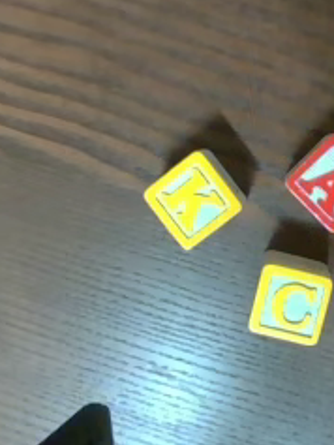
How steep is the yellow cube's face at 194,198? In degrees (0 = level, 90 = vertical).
1 deg

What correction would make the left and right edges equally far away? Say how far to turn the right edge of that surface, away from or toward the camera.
turn it 8 deg away from the camera

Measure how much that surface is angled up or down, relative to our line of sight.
6 deg down

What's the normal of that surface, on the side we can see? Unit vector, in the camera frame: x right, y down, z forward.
(-0.17, 0.15, -0.97)

